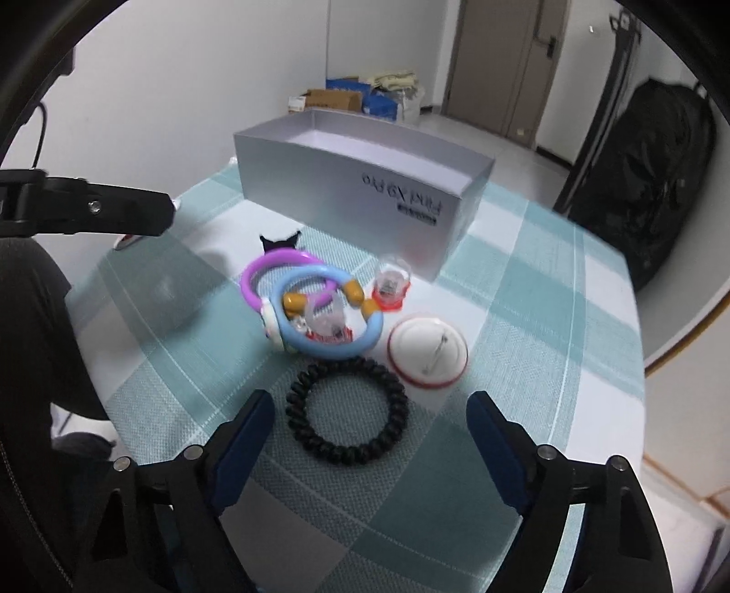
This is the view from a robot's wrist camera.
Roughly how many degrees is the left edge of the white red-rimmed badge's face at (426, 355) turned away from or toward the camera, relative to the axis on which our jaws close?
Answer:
Toward the camera by 4°
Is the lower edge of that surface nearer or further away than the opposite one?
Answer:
Nearer
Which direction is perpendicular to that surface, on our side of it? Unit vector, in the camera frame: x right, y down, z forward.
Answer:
(0.06, -0.66, -0.75)
